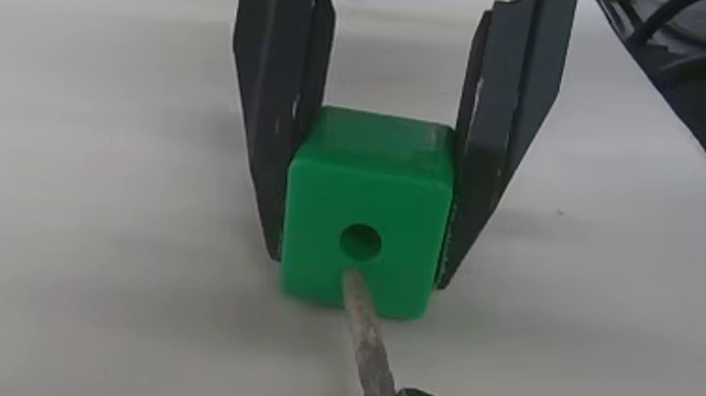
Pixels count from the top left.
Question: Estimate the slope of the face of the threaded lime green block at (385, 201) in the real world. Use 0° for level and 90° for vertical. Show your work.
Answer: Normal (right, down, forward): [-0.14, 0.40, -0.91]
Up: [0.11, -0.85, -0.51]
Result: 84 deg

